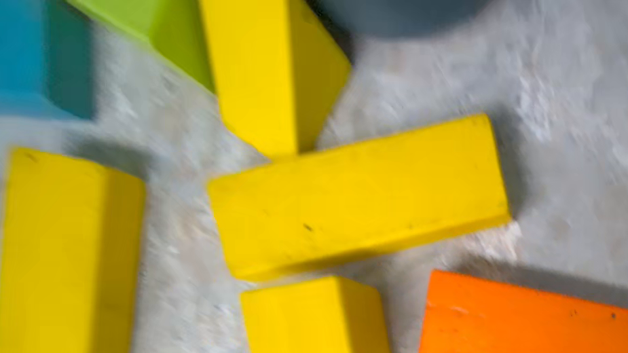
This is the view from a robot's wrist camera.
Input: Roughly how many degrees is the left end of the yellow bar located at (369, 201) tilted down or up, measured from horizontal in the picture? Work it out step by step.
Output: Ends: left (216, 243); right (500, 165)
Result: 15 degrees down.
